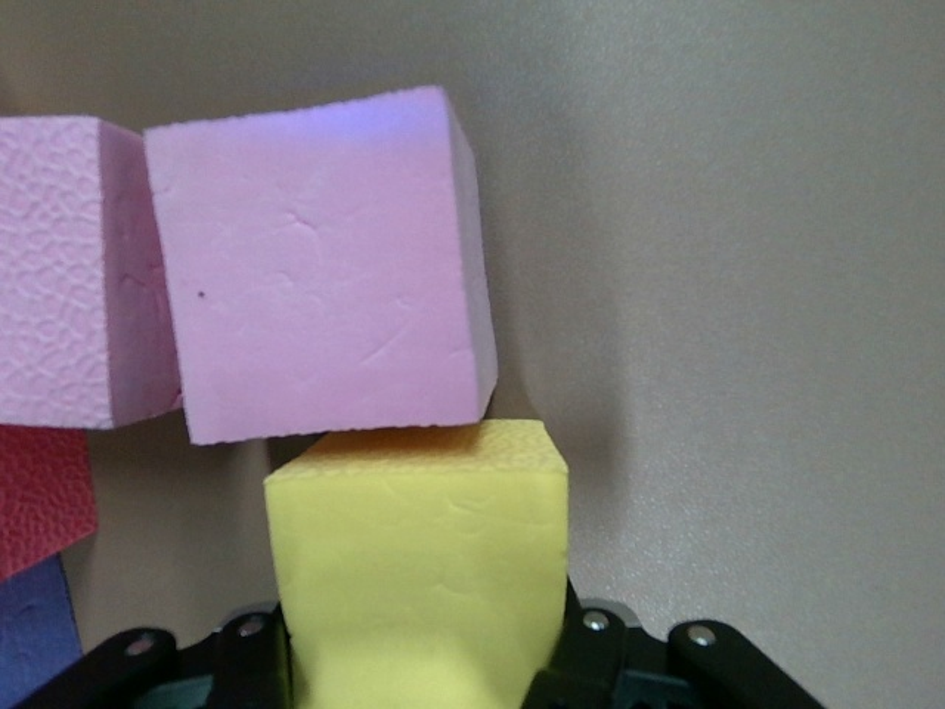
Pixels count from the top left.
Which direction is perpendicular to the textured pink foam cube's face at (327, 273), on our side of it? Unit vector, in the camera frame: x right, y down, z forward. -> x=-0.09, y=0.09, z=-0.99
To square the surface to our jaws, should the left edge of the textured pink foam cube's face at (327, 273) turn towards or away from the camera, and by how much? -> turn it 5 degrees towards the camera
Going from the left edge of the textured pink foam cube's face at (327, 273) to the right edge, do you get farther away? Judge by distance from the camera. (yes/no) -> no
